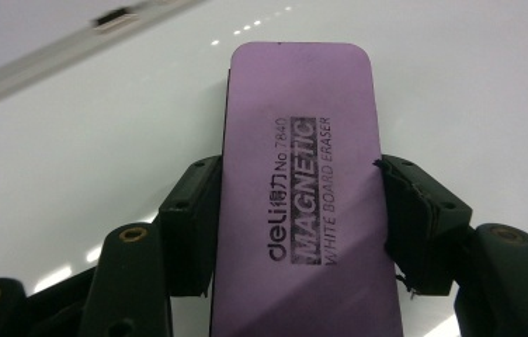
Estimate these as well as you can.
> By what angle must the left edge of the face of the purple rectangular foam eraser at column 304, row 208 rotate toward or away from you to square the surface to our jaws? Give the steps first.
Normal (right, down, forward): [0.00, -0.33, -0.94]
Line between the fingertips: [1.00, 0.00, -0.02]
Result: Turn it 1 degree away from me.
